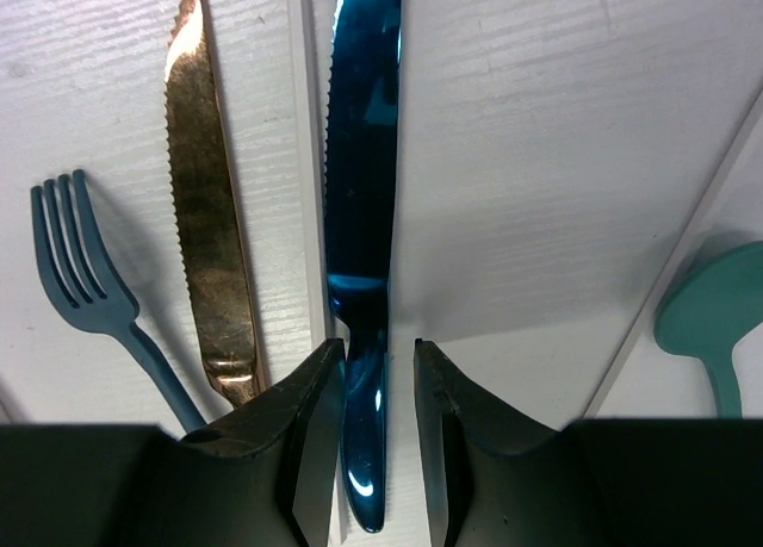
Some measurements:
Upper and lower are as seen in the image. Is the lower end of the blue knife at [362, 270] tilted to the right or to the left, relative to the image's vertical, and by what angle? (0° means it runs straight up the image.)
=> 1° right
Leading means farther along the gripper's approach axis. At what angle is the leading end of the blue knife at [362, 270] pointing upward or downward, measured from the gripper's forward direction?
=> 65° up
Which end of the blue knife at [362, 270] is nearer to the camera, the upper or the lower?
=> upper
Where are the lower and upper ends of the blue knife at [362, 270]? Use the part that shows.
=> [366, 532] and [358, 0]
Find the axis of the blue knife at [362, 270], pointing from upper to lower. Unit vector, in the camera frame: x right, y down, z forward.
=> x=0.00, y=0.93, z=0.38
